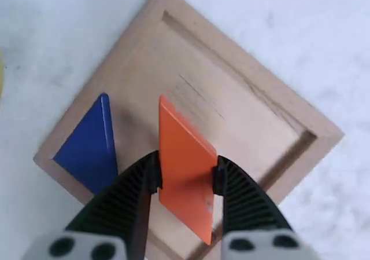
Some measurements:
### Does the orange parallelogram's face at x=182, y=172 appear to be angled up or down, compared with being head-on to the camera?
down

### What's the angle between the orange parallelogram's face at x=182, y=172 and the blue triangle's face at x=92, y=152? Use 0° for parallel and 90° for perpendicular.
13 degrees

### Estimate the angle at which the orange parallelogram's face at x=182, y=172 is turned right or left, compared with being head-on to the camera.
8 degrees left

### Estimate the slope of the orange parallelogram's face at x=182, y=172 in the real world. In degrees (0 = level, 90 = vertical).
15 degrees

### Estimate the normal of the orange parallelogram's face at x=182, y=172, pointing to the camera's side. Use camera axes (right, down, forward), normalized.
(-0.11, 0.42, -0.90)

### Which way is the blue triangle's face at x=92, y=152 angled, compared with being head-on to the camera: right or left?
left

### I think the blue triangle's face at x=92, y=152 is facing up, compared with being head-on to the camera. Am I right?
nope

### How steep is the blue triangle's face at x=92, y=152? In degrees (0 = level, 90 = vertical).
3 degrees

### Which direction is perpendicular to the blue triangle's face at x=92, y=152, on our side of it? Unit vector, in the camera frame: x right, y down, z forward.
(-0.10, 0.21, -0.97)

